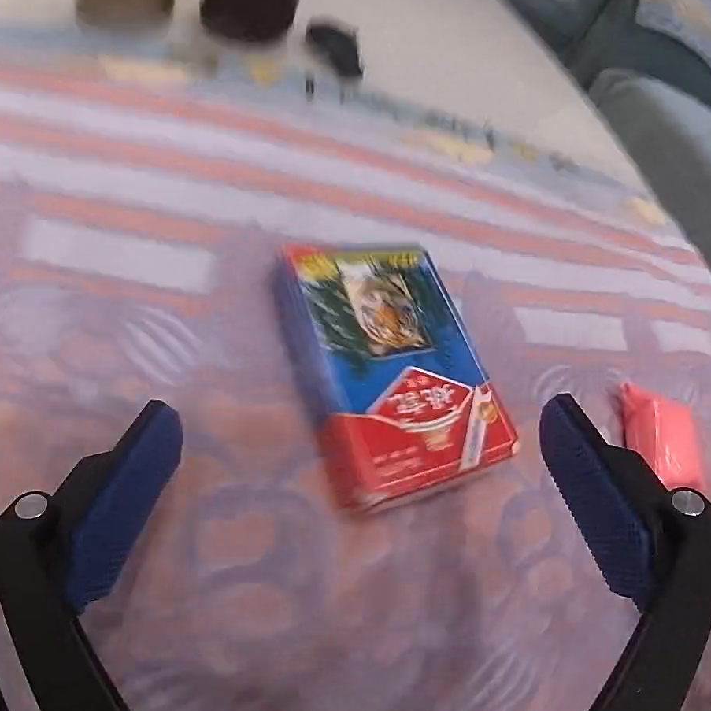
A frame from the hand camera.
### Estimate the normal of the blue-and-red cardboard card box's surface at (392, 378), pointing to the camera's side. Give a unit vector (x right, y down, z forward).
[0.33, -0.47, -0.82]

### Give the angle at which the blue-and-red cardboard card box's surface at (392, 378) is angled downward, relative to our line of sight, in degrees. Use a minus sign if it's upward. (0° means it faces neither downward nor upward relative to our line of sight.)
-28

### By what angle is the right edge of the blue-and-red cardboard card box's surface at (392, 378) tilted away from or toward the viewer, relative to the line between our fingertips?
Away by 19 degrees.

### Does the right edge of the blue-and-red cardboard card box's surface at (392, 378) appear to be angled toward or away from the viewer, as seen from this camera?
Away.

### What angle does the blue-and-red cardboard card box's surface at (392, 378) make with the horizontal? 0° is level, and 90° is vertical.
2 degrees.

